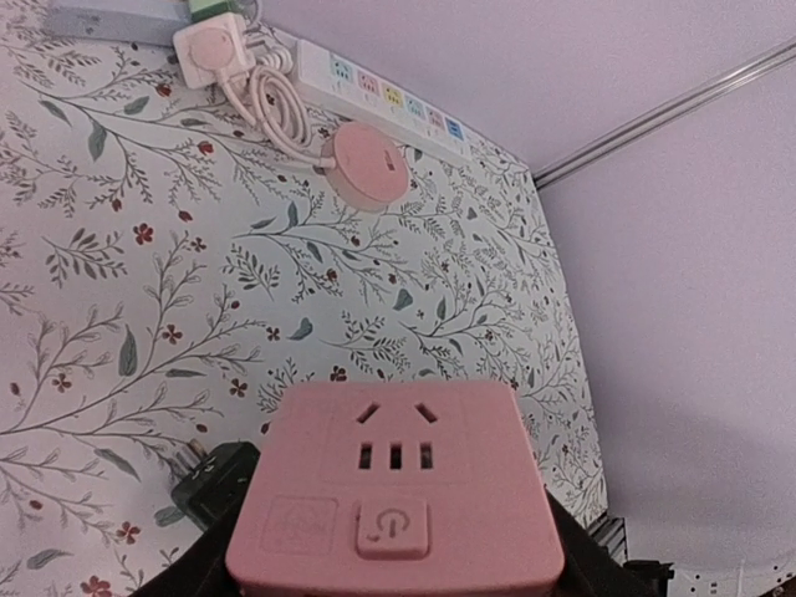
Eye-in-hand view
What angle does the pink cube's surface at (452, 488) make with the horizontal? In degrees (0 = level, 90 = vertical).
52 degrees.
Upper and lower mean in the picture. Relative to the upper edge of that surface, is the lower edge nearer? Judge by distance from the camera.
Yes.
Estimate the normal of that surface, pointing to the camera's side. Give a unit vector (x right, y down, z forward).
[0.03, -0.88, -0.48]
